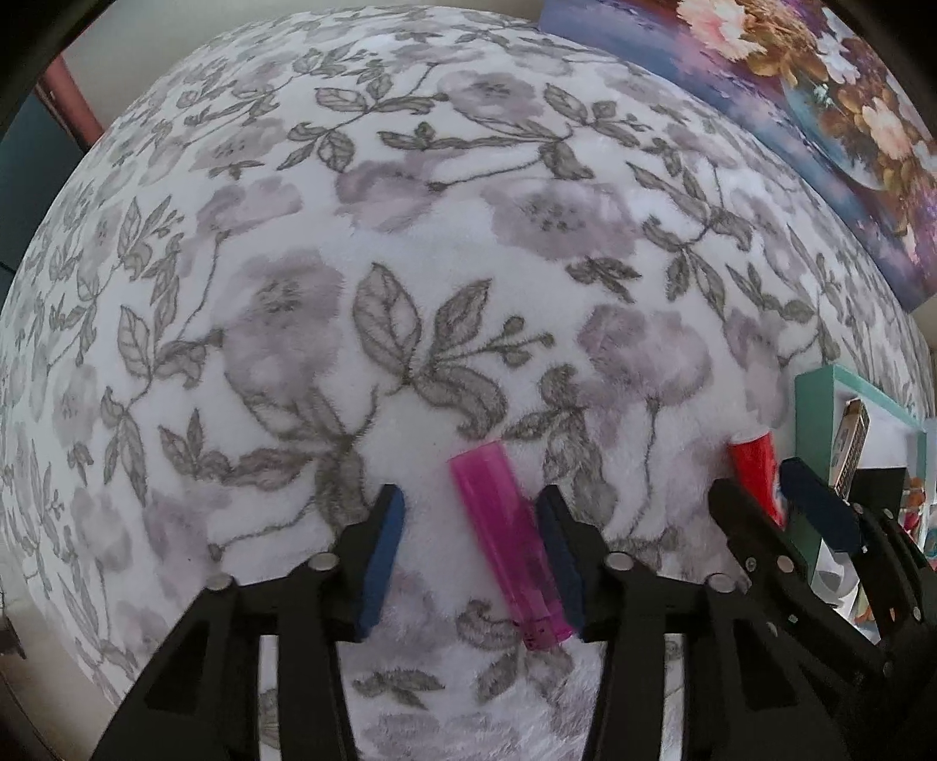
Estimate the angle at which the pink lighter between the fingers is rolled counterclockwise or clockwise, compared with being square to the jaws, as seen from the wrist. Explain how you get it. Ends: upper [475, 448]; lower [549, 648]
Axis, lower to upper (right, down, forward): [-0.34, -0.90, 0.28]
Fingers: [-0.01, -0.21, 0.98]
Result: 23° counterclockwise
